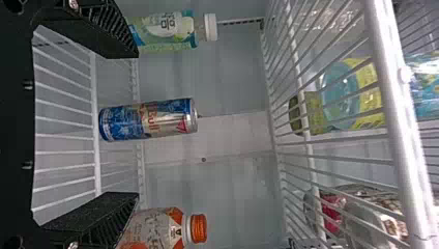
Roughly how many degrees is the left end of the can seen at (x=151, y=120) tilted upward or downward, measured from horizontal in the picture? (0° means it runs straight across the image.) Down by 7 degrees
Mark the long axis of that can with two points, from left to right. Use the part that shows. (x=99, y=127) and (x=197, y=115)
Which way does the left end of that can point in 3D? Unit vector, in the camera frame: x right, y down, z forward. (-0.99, 0.12, 0.03)
